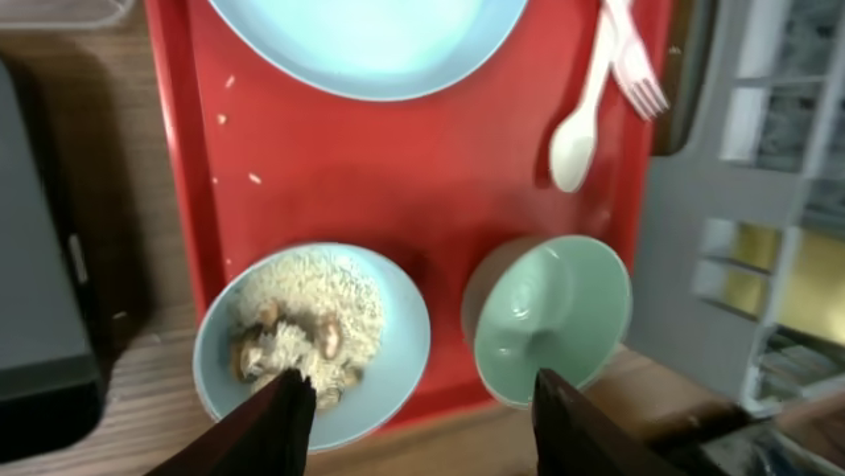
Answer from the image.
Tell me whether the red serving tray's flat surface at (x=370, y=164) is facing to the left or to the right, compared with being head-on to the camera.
right

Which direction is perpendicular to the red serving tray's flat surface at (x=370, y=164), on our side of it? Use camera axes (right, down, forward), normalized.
(0.35, 0.27, -0.90)

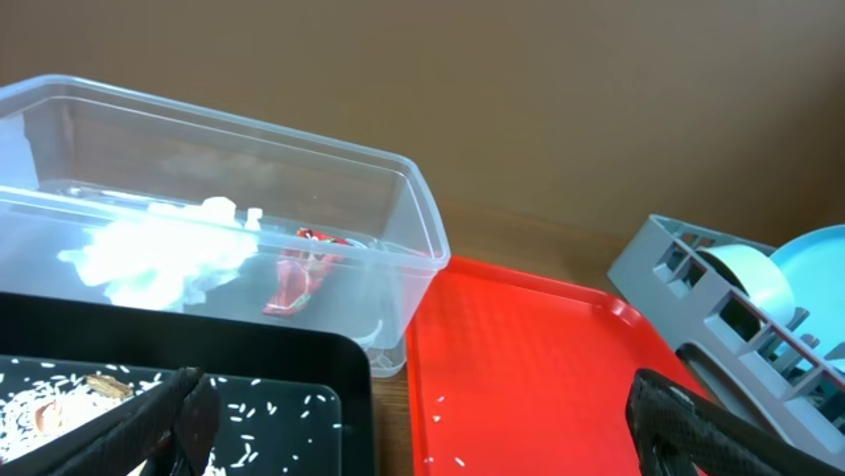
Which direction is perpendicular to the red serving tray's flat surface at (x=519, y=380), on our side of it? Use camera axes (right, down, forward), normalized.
(0.31, -0.82, -0.47)

